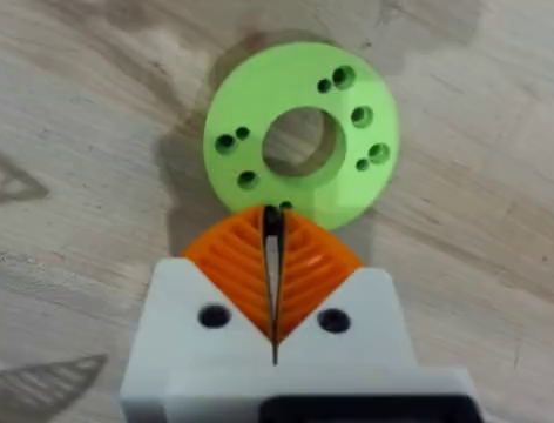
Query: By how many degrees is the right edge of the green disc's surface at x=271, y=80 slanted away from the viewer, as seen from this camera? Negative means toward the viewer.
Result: 7
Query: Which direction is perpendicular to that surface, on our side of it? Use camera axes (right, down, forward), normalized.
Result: [0.13, 0.38, -0.92]
